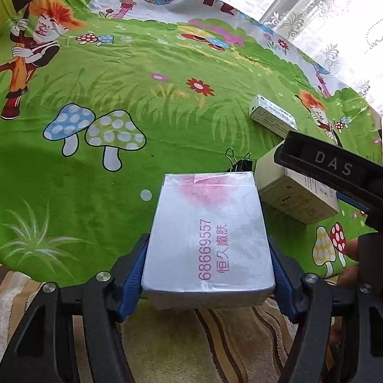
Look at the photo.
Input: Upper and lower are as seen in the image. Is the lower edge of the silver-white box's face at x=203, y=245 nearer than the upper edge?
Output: yes
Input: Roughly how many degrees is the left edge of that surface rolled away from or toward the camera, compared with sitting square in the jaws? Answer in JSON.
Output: {"direction": "none", "degrees": 0}
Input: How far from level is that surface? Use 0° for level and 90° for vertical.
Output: 29°
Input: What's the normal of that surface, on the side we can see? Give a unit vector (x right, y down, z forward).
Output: [-0.04, -0.66, -0.75]
